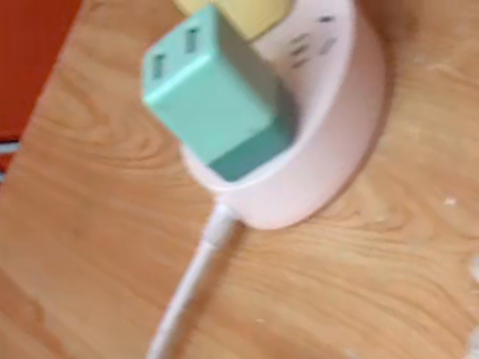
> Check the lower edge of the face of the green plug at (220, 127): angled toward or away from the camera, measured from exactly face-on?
Away.
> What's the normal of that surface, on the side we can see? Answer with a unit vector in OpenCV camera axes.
(-0.01, 0.70, -0.72)
